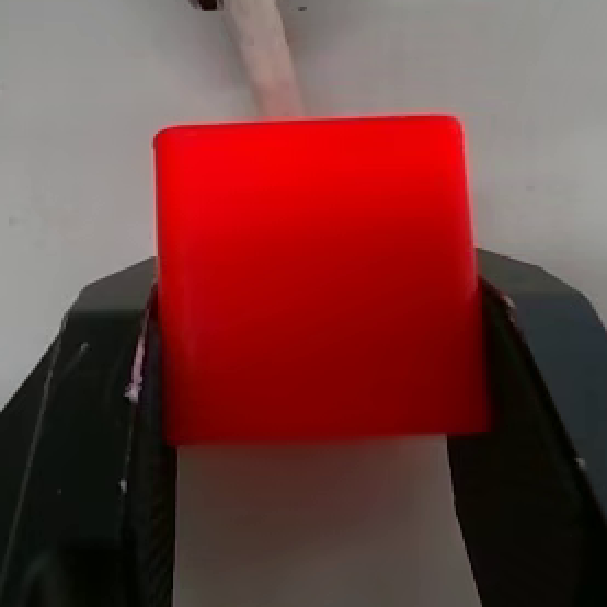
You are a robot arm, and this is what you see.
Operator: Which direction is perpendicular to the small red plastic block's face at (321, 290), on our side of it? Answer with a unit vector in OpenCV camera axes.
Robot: [0.04, -0.08, -1.00]
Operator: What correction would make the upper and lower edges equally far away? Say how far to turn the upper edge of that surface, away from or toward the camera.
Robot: Turn it toward the camera by 5°
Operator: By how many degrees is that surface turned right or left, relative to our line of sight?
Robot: Right by 4°
